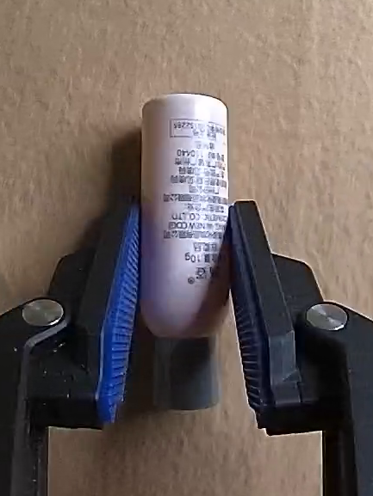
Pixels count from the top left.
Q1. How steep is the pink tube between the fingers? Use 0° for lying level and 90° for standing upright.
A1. 1°

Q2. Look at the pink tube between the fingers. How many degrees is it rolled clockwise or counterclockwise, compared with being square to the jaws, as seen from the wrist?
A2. 0°

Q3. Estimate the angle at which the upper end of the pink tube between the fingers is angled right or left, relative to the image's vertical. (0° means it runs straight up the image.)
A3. 0°

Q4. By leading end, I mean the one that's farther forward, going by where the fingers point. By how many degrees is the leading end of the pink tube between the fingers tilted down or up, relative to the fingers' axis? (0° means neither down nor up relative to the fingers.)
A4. 54° up

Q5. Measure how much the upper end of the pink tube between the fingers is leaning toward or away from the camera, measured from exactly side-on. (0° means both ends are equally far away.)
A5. 6° away from the camera

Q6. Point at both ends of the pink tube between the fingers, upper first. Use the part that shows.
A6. <183, 94> and <183, 338>

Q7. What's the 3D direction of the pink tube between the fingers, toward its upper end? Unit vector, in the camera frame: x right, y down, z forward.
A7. [0.00, -1.00, 0.03]

